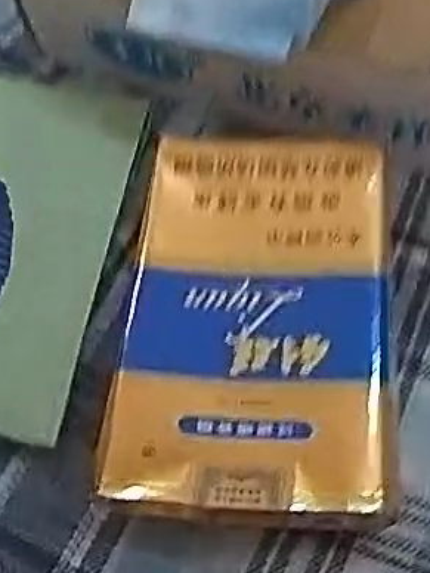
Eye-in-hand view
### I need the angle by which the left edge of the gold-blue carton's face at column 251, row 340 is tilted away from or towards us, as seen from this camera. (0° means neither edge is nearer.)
away from us by 7 degrees

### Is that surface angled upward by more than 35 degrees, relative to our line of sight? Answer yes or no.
no

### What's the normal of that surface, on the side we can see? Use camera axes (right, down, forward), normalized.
[-0.14, -0.44, -0.89]

